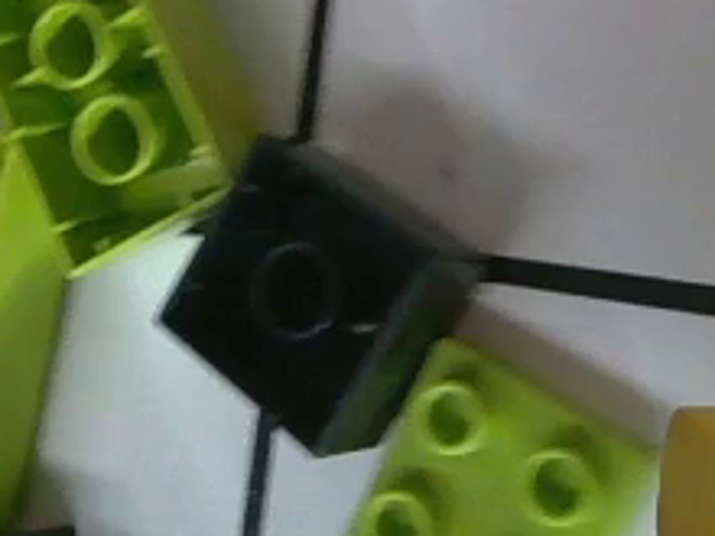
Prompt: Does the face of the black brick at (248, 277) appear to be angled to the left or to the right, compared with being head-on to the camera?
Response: Left.

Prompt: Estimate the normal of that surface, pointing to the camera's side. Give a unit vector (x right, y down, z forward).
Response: [-0.43, 0.00, -0.90]

